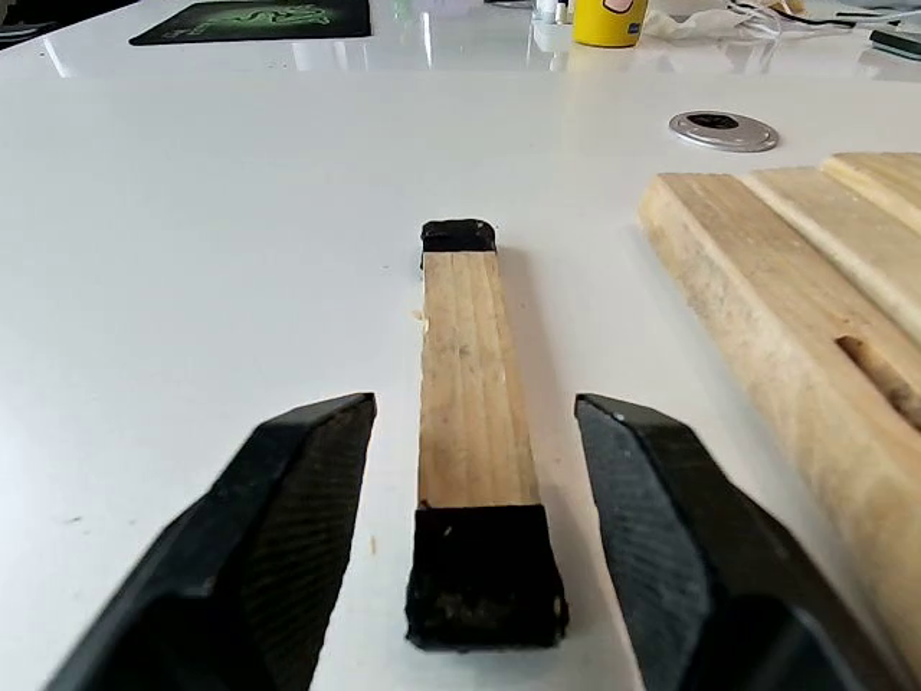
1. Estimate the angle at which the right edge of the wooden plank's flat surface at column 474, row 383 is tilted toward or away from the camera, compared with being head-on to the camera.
toward by 2°
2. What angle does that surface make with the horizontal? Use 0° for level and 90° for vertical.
4°
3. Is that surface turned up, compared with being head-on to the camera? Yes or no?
yes
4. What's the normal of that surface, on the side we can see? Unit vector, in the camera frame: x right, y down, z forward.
x=-0.06, y=-0.69, z=-0.72
